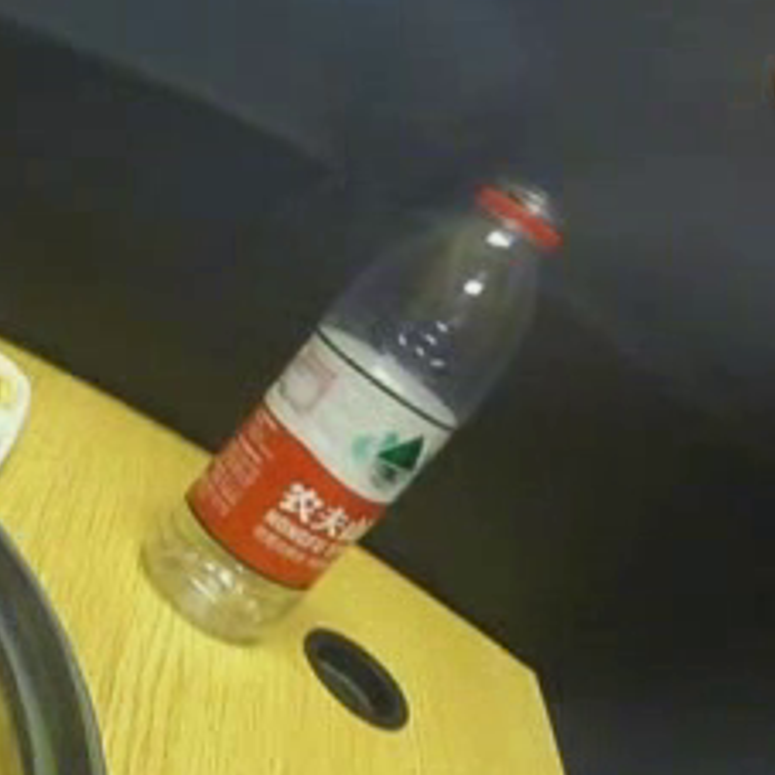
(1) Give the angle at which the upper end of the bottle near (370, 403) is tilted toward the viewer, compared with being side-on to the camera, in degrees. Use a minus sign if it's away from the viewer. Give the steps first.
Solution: Ends: upper (527, 184); lower (194, 622)
Axis, lower to upper (right, down, forward): (0.58, -0.81, 0.01)
Result: 1
